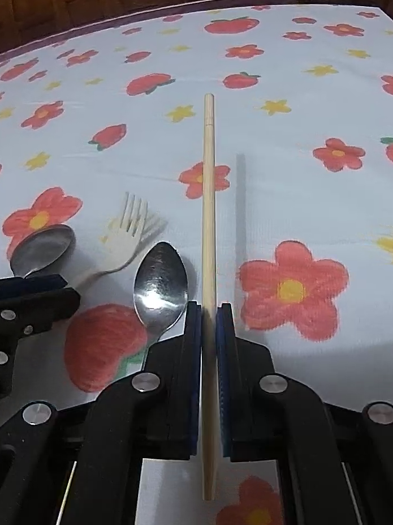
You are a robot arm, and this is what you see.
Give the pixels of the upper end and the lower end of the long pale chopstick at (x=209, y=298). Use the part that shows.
(x=208, y=93) and (x=210, y=500)

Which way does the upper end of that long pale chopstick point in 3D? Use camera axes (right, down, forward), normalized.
[0.02, -0.88, 0.48]

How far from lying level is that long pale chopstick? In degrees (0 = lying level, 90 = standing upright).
6 deg.

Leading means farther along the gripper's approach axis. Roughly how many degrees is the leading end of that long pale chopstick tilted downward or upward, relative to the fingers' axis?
41 deg upward.

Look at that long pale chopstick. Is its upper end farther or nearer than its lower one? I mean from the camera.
Farther.

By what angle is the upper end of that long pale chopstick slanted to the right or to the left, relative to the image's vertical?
0 deg.

